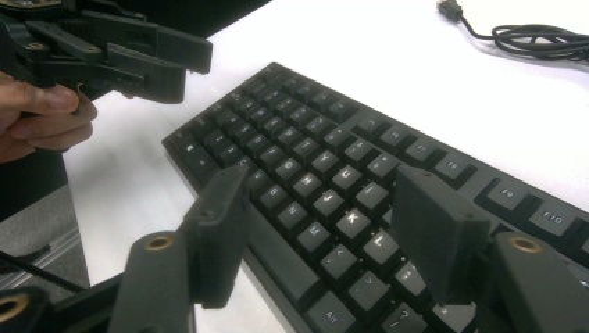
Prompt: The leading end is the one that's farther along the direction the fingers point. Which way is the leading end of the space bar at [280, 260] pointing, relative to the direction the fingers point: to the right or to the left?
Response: Left

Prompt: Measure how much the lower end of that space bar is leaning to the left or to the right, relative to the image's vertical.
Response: Right by 37 degrees

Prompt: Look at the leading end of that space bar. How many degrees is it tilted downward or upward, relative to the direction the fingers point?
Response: Up by 18 degrees

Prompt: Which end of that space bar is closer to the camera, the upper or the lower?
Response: Lower

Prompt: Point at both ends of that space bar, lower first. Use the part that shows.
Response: [311, 302] and [250, 220]

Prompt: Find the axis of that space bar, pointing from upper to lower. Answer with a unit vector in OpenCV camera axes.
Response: x=0.56, y=0.50, z=-0.67

